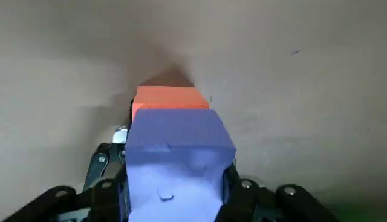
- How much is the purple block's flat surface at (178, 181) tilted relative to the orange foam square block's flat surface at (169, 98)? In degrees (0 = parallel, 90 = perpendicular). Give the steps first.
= Normal (right, down, forward): [0.12, 0.32, -0.94]
Other normal: [0.07, -0.94, -0.34]
Result: 89 degrees
